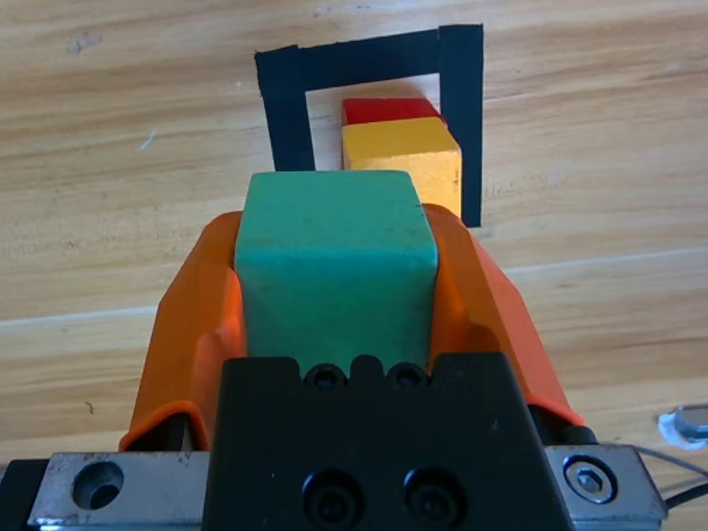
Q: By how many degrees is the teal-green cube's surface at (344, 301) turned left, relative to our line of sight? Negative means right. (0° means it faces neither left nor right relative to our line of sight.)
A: -8
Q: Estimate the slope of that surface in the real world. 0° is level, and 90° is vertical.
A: 4°.
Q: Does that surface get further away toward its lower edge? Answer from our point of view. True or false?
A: True.
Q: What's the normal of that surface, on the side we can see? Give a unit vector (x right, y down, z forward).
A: [0.12, 0.57, -0.81]
